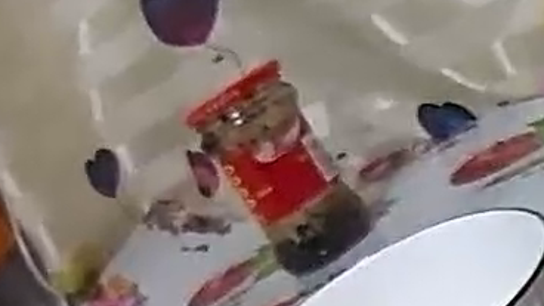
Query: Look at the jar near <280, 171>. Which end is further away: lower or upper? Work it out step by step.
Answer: Ends: upper <228, 82>; lower <333, 262>
Axis, lower to upper (right, down, forward): (-0.51, -0.85, -0.12)
Result: the lower end
